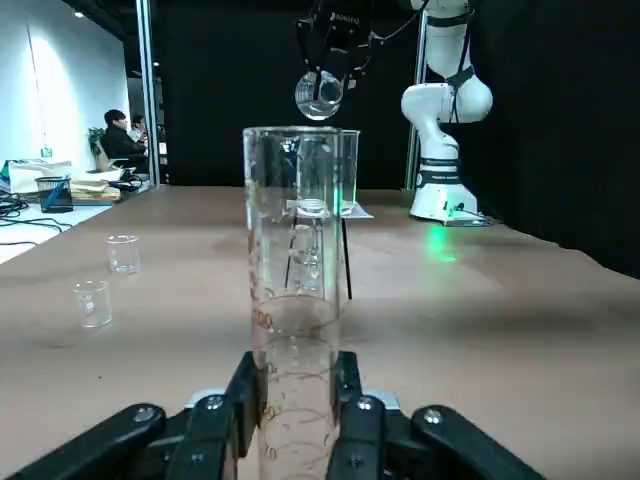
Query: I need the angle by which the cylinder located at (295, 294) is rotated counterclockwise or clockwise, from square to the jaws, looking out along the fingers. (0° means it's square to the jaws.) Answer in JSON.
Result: {"direction": "none", "degrees": 0}
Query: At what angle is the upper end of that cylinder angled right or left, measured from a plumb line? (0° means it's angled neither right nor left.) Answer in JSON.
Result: {"direction": "left", "degrees": 2}
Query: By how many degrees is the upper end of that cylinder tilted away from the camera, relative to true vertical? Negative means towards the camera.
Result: 3
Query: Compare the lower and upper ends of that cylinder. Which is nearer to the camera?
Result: the upper end
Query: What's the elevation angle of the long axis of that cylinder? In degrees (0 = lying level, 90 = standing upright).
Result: 87 degrees
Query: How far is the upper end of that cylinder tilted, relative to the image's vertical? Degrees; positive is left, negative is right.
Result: 1
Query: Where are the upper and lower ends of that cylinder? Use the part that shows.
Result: (291, 127) and (300, 479)
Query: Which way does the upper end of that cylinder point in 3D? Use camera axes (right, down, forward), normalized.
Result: (-0.01, -0.97, -0.22)
